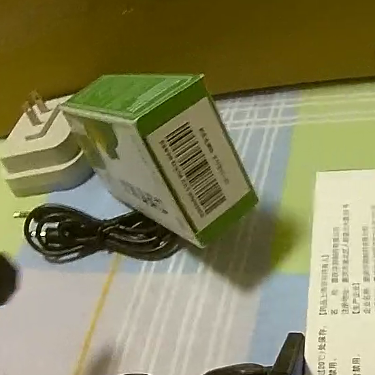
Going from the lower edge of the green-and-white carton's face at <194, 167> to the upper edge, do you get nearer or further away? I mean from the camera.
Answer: Nearer.
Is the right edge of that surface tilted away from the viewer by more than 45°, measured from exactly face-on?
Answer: No.
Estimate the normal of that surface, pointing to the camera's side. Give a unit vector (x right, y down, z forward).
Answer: (0.40, 0.16, -0.90)
